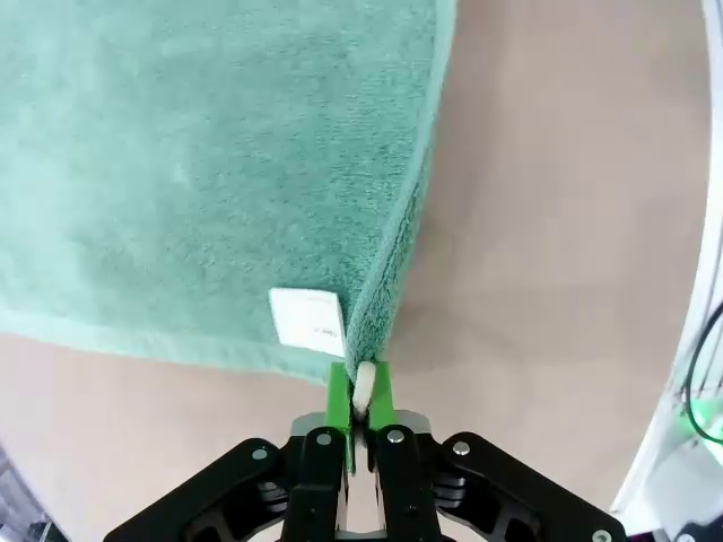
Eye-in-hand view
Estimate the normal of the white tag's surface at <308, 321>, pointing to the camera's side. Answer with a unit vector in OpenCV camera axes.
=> x=-0.22, y=0.39, z=-0.89
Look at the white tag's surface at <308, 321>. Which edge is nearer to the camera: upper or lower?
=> upper
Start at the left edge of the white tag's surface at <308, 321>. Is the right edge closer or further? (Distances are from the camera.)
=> closer
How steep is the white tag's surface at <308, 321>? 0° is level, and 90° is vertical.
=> 6 degrees
